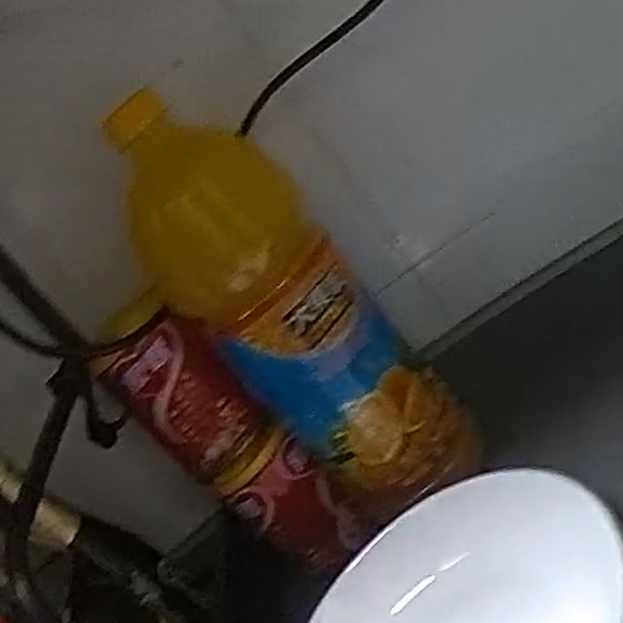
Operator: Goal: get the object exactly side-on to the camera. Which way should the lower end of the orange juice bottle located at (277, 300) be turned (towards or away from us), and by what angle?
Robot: turn it 12 degrees towards us
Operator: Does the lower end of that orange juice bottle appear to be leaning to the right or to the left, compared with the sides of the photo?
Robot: right
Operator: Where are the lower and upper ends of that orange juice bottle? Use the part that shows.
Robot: (441, 500) and (129, 95)
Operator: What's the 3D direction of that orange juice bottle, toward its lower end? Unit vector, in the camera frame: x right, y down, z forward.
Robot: [0.62, 0.75, 0.22]
